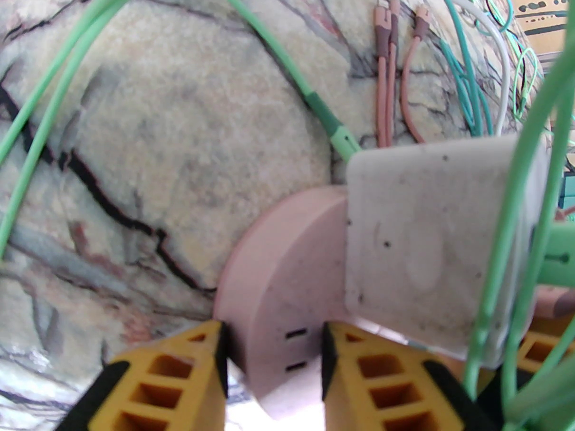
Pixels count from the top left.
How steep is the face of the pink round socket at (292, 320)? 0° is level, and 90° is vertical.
3°
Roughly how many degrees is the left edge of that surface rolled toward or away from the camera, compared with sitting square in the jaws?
Toward the camera by 26°
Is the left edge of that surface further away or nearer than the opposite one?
Nearer
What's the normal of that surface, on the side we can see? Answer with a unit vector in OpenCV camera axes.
[0.51, 0.07, -0.86]
